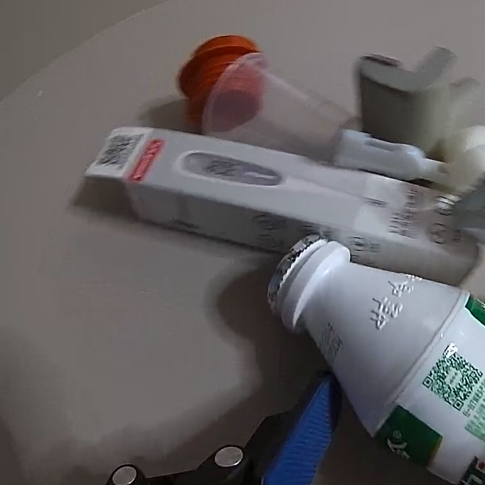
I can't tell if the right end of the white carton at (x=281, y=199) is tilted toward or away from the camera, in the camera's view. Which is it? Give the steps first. Ends: right (x=480, y=249); left (x=88, y=158)
Axis, left to right (right, down, forward): [0.91, 0.23, -0.35]
Result: Toward
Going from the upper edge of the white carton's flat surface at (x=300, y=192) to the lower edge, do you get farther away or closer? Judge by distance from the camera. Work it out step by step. Normal (right, down, forward): [-0.19, -0.49, -0.85]
Result: Closer
